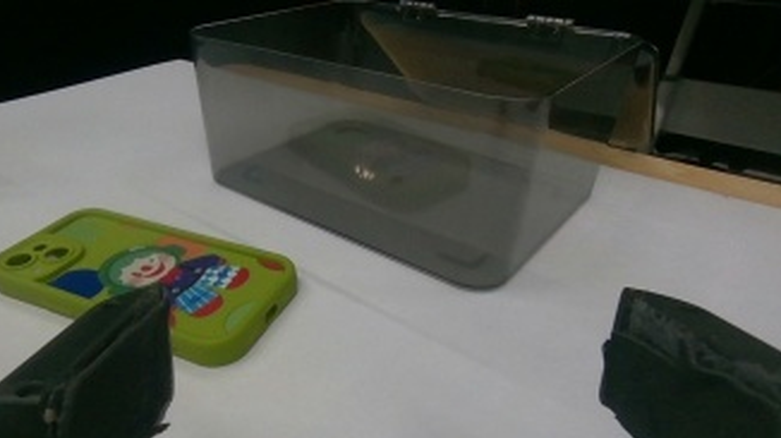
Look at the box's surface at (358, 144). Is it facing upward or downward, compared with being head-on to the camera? down
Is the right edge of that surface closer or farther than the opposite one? closer
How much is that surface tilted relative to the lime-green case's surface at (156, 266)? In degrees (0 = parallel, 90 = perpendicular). 89°
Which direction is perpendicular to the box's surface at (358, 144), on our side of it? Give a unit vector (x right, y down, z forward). x=-0.56, y=0.39, z=-0.73
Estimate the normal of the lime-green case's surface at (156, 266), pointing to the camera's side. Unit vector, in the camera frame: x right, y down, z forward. x=0.06, y=-0.87, z=-0.49
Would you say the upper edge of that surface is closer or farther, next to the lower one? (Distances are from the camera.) farther
